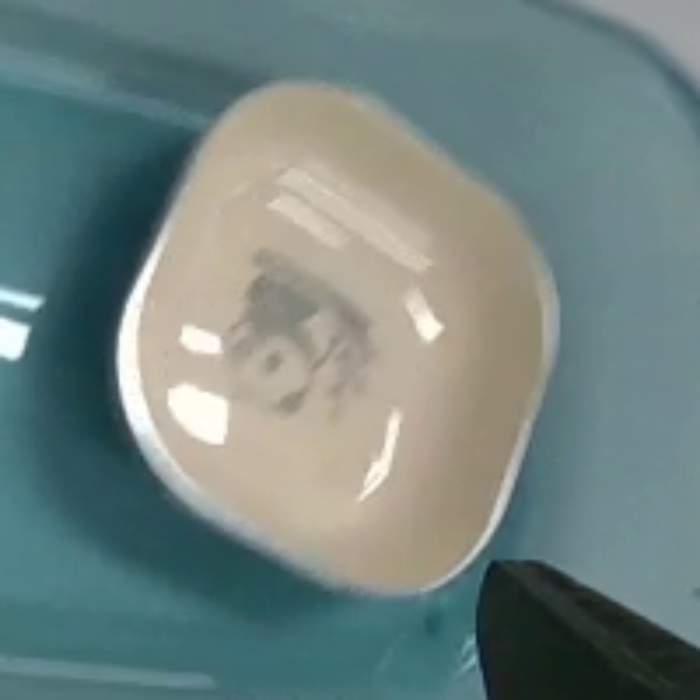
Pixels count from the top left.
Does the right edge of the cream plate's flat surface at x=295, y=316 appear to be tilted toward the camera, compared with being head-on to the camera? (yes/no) no
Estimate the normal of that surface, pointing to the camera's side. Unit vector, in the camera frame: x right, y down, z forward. [0.52, -0.08, -0.85]
